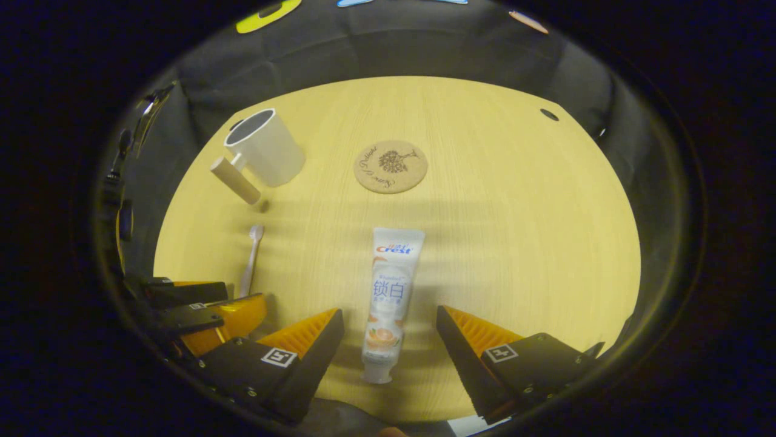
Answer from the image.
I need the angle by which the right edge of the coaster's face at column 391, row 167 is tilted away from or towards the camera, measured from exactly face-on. 6 degrees towards the camera
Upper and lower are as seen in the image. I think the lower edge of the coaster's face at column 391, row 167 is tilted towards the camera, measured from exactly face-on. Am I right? Yes
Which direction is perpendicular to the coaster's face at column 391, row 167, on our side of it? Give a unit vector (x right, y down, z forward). x=-0.10, y=-0.41, z=-0.91
